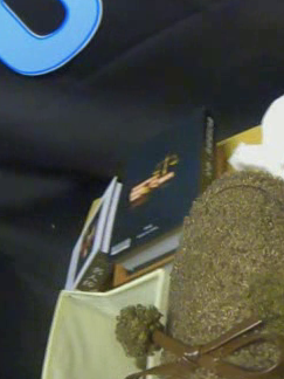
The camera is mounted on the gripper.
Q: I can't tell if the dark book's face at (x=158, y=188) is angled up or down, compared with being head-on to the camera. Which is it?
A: up
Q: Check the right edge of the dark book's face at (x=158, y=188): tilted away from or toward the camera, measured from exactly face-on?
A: toward
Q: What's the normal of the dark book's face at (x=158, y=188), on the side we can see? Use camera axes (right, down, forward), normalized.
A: [-0.69, -0.58, -0.44]
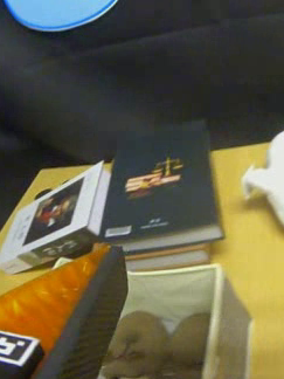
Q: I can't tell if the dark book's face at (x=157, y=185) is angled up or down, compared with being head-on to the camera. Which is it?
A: up
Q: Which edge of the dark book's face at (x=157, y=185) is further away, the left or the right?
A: left
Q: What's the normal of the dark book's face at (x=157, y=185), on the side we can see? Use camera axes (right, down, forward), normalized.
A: [-0.35, -0.70, -0.62]
